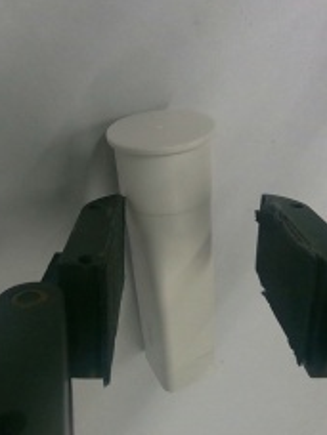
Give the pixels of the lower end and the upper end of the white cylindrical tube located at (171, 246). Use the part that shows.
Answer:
(182, 389) and (162, 110)
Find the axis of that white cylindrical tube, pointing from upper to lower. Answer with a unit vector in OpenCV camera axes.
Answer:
[0.07, 0.83, 0.55]
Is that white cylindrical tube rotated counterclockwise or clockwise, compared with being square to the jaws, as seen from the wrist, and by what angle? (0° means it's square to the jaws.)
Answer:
5 degrees counterclockwise
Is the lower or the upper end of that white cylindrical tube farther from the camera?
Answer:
The lower end
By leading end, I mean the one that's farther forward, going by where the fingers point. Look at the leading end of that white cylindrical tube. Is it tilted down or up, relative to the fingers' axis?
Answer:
Down
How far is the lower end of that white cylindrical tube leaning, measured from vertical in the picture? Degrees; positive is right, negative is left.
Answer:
4
